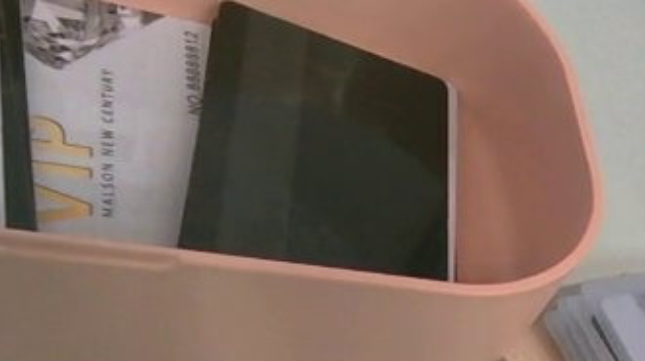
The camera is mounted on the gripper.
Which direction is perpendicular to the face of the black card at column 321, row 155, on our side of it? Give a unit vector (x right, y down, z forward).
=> [0.21, -0.67, -0.72]
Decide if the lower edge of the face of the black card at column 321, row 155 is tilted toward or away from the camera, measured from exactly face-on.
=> Toward the camera.
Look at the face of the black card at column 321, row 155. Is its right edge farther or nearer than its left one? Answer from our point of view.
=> Farther.
